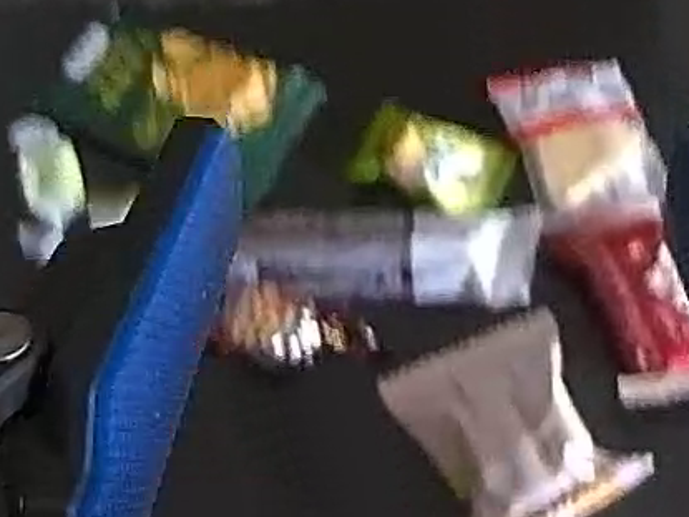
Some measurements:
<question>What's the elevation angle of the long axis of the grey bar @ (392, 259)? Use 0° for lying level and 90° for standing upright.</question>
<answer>1 degree</answer>
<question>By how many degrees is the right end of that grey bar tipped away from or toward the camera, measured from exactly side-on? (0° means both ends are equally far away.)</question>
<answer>7 degrees toward the camera</answer>
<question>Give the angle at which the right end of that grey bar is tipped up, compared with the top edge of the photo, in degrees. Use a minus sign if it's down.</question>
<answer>-4</answer>
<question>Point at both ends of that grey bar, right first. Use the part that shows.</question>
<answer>(547, 267) and (238, 244)</answer>
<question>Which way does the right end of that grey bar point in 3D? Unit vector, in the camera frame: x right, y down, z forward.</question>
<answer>[0.98, 0.08, -0.17]</answer>
